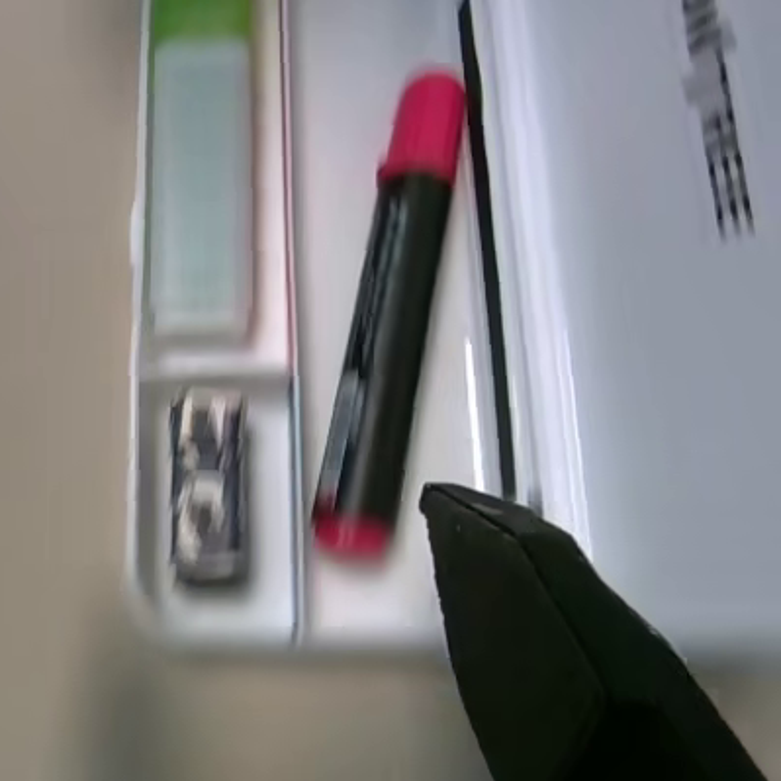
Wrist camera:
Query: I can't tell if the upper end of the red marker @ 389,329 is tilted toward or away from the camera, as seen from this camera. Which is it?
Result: Away.
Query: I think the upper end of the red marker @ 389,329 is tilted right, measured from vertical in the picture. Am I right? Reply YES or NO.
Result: YES
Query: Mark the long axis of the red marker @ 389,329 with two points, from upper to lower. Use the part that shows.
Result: 434,72 and 349,556
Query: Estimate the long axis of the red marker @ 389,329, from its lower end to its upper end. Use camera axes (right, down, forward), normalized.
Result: [0.14, -0.93, 0.35]
